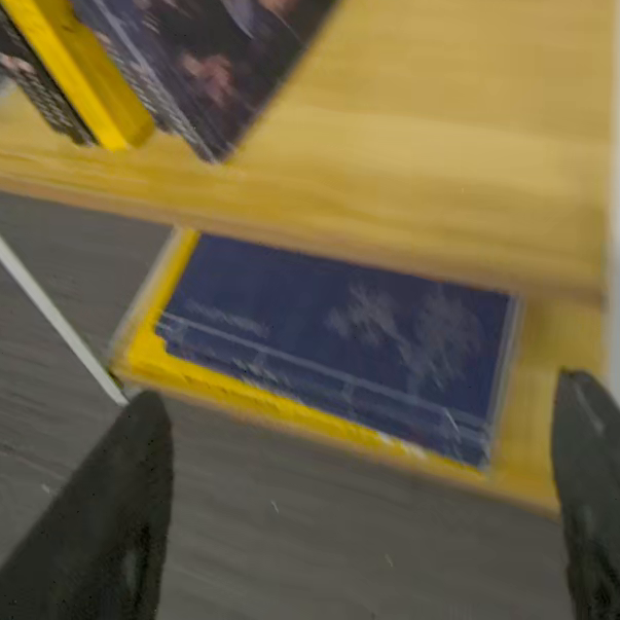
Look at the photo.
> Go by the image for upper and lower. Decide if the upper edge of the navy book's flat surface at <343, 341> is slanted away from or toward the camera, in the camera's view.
Away.
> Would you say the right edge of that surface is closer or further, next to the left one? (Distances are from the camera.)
Closer.
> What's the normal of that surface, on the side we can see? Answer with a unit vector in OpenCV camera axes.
x=-0.24, y=-0.39, z=-0.89
